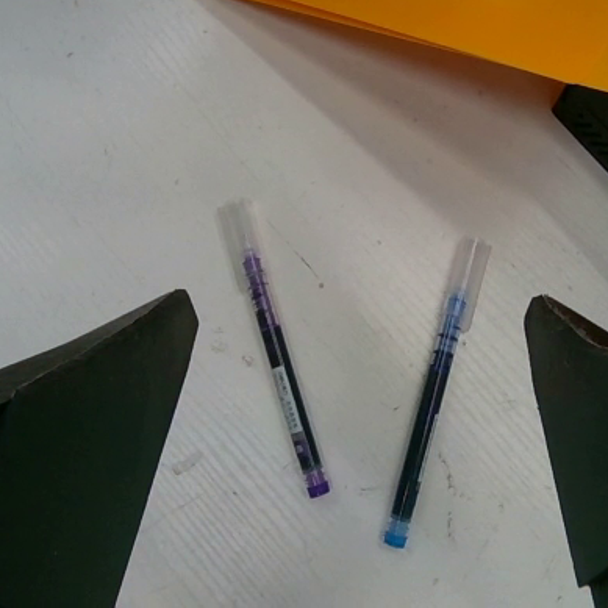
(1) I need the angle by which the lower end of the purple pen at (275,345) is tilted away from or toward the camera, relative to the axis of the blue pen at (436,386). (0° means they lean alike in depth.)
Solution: 6° toward
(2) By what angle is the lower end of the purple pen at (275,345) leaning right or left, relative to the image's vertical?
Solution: 16° right
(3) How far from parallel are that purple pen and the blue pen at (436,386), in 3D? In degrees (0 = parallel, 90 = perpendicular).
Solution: 36°
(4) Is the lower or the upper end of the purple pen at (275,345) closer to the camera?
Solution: lower
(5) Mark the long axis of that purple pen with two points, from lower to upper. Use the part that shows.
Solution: (319,496) and (234,202)
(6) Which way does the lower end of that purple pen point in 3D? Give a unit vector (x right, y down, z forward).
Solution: [0.29, 0.93, -0.24]
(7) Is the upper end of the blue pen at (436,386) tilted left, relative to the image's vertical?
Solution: no
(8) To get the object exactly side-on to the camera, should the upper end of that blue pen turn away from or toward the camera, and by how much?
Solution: turn it 7° toward the camera
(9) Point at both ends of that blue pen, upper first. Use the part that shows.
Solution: (476,239) and (391,546)
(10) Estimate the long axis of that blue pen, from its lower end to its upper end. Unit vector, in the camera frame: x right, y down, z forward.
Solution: [0.32, -0.93, 0.17]
